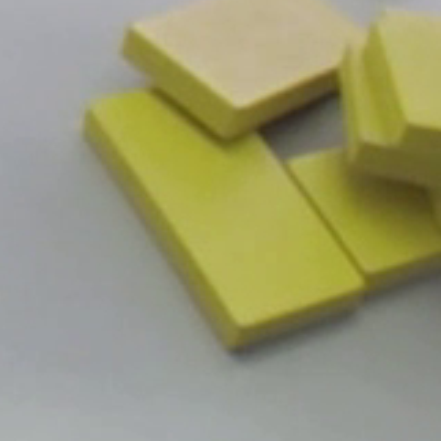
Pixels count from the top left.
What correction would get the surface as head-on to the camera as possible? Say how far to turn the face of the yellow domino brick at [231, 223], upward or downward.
turn it 40 degrees downward
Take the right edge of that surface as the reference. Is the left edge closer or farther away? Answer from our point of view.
closer
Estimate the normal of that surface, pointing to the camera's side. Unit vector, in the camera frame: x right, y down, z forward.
(0.18, -0.63, -0.75)
